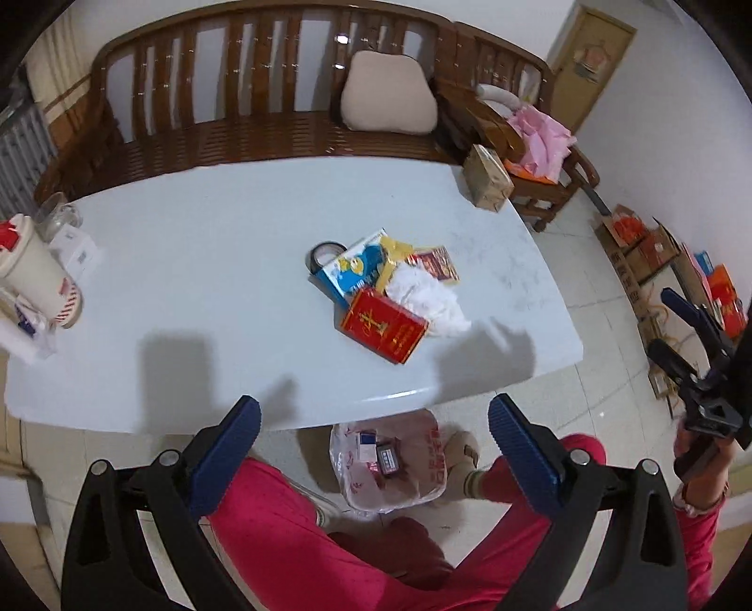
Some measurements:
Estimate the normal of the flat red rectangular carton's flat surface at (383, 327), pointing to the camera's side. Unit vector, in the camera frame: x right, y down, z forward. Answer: [-0.24, 0.25, -0.94]
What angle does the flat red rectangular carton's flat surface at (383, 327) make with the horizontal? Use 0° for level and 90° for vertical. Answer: 50°
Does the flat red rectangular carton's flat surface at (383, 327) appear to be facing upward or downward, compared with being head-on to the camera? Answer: Downward
